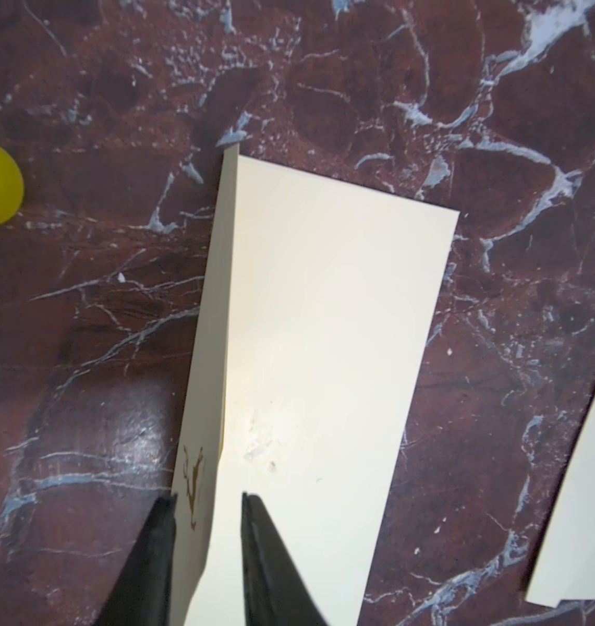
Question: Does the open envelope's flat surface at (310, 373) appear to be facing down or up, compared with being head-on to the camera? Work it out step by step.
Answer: Normal (right, down, forward): (0.46, 0.17, -0.87)
Result: Down.

